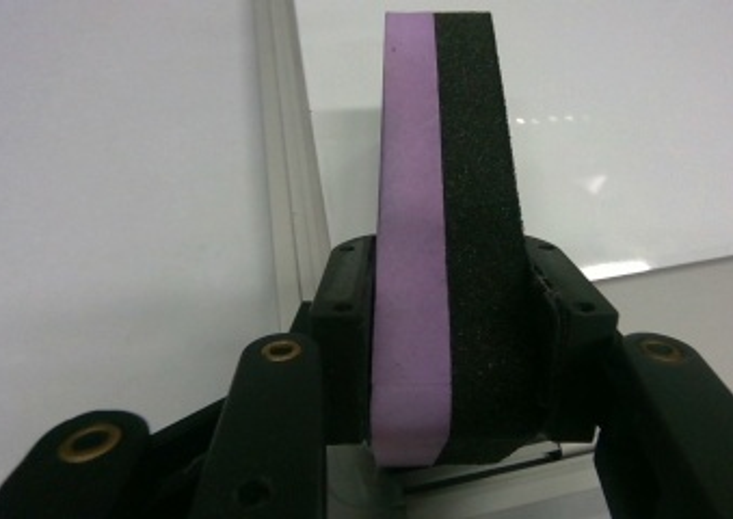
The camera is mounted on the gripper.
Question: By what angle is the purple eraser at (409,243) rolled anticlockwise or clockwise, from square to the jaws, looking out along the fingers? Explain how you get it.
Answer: Ends: upper (404,13); lower (414,466)
Axis, lower to upper (right, down, forward): x=0.02, y=-0.91, z=0.41
Fingers: x=0.06, y=-0.30, z=0.95
Result: 1 degree anticlockwise

